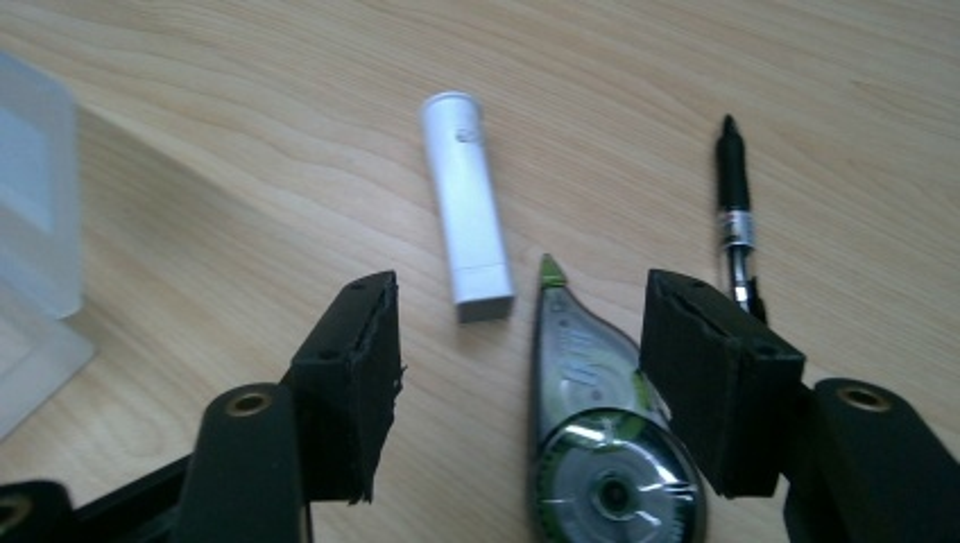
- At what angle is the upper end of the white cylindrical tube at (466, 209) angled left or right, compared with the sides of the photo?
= 11° left
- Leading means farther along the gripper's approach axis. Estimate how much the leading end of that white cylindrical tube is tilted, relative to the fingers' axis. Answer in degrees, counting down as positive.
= -45
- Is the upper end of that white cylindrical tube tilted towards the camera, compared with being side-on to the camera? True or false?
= False
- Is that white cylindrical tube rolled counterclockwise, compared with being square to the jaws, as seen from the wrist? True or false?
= True
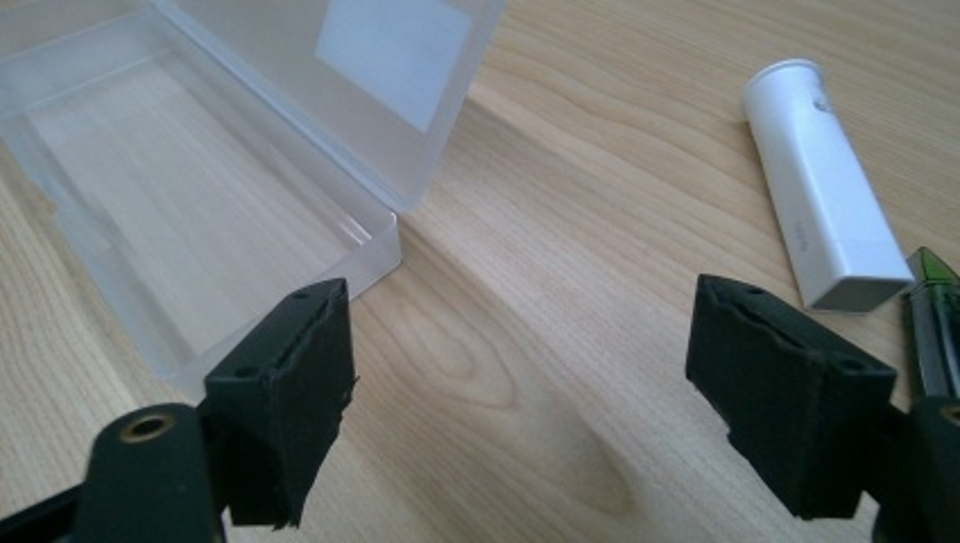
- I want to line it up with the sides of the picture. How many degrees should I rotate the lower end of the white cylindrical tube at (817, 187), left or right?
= Turn it 22° left
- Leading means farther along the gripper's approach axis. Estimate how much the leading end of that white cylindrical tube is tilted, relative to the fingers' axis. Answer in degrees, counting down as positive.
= -41
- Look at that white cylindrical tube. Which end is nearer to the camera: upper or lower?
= Lower
